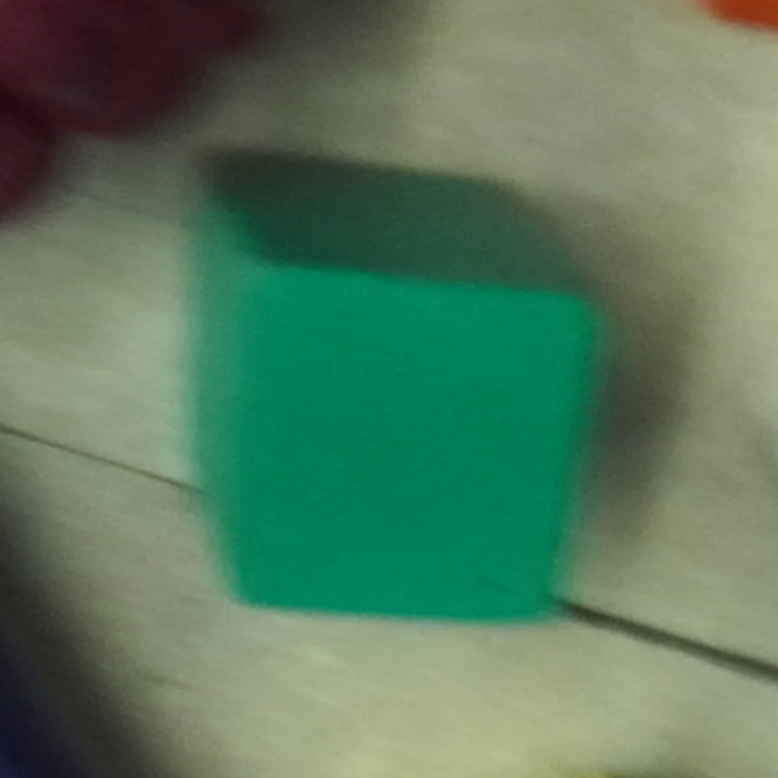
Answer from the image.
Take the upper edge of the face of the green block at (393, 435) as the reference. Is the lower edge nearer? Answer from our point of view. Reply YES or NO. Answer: NO
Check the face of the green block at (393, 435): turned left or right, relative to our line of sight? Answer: right
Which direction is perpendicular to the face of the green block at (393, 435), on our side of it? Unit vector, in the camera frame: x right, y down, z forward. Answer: (0.16, 0.29, -0.94)
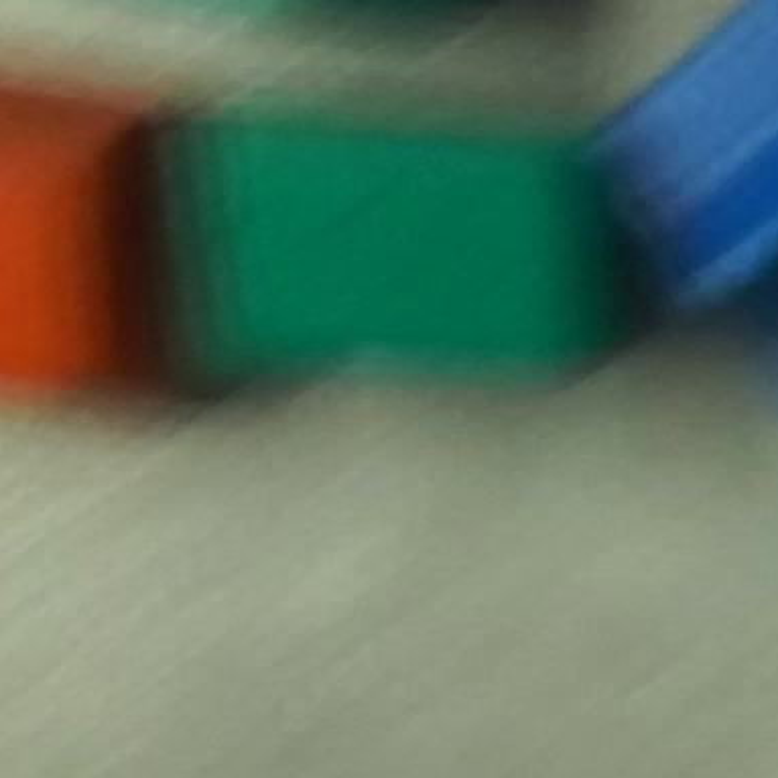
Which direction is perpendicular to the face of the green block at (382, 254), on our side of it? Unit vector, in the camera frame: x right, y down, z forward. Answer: (-0.27, 0.11, -0.96)
